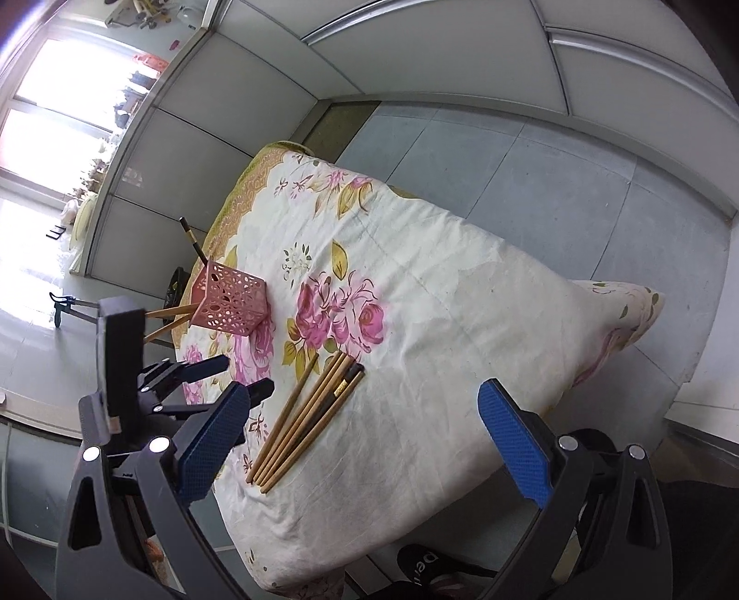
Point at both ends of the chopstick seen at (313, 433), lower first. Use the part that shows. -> (262, 493) and (363, 371)
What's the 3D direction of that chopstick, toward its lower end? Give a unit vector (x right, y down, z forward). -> (-0.57, 0.80, 0.18)
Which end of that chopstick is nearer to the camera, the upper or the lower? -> The upper end.
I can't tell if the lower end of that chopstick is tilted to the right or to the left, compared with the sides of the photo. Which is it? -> To the left.
